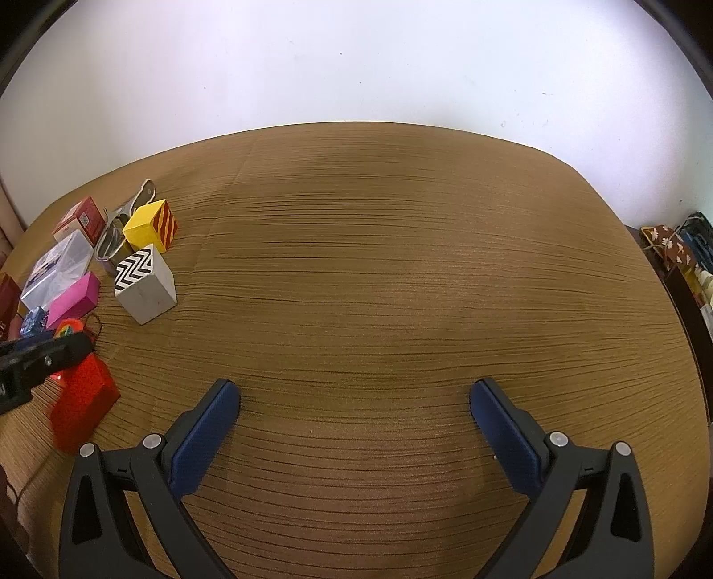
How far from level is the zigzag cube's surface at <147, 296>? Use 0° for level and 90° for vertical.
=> 90 degrees
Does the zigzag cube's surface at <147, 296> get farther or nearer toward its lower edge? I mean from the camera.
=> farther
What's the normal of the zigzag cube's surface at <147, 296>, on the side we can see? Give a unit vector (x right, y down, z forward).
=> (0.51, 0.68, -0.53)
